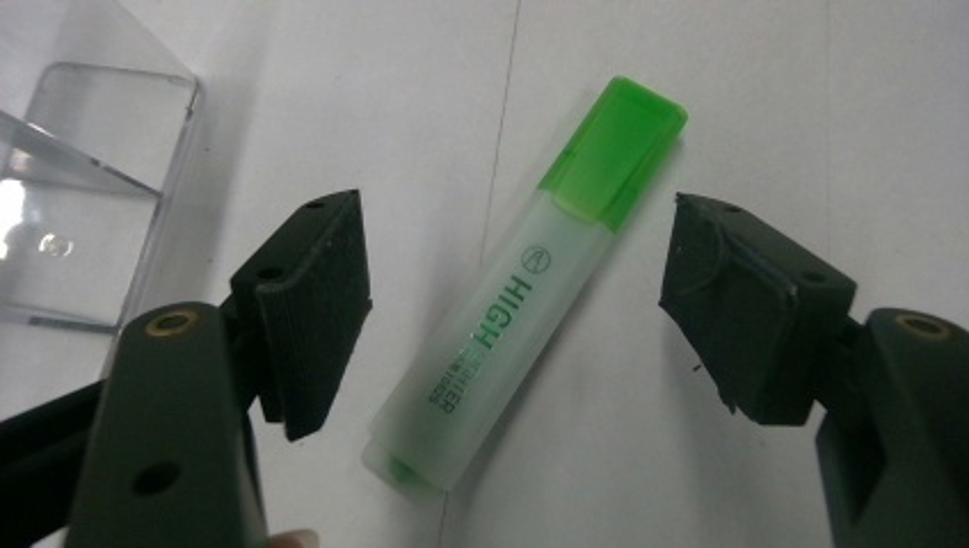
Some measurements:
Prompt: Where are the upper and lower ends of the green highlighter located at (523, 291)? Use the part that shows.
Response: (652, 90) and (395, 489)

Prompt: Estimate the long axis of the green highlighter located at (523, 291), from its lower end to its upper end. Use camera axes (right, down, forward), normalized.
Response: (0.54, -0.83, 0.14)

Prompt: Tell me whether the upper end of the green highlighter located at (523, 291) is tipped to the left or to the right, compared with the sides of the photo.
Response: to the right

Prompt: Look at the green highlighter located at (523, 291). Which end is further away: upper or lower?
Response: the upper end

